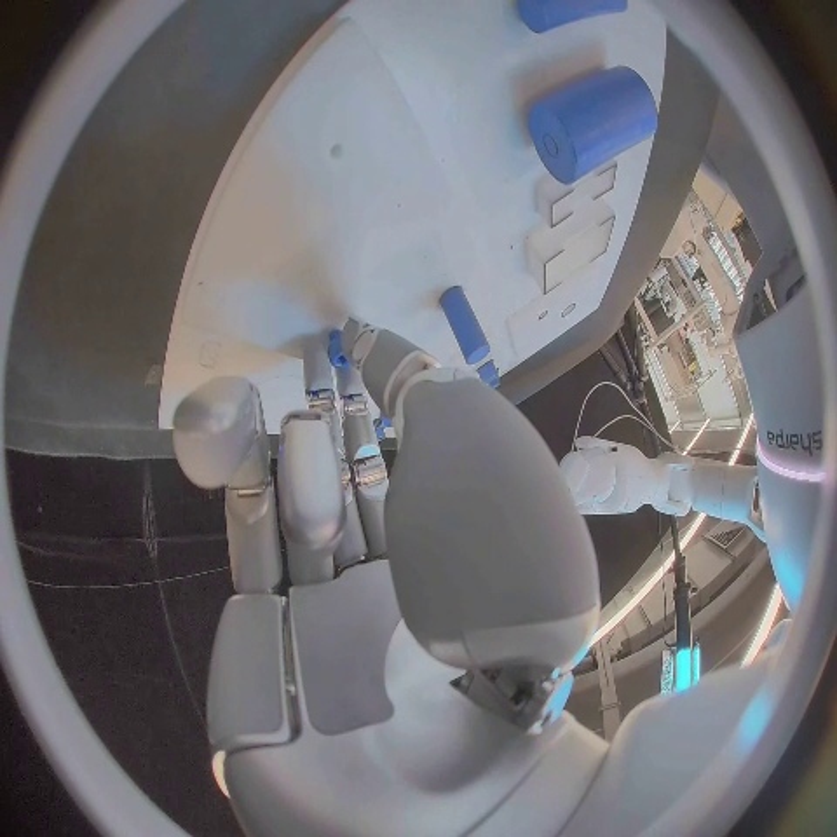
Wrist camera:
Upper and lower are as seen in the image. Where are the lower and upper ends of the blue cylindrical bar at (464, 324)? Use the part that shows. (480, 360) and (448, 289)
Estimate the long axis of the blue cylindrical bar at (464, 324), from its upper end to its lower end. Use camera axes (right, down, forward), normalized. x=0.32, y=0.88, z=-0.36
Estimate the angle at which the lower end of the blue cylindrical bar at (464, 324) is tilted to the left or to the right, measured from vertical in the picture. right by 24°
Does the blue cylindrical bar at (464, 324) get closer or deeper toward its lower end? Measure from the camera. closer
